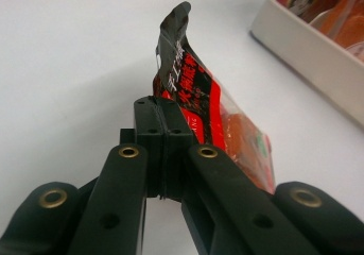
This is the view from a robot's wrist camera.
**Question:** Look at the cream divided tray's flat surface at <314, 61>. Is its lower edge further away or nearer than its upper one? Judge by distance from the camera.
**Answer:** further away

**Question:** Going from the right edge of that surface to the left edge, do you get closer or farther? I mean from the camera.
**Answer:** farther

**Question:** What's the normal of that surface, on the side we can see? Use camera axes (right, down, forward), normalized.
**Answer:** [-0.73, 0.49, -0.48]

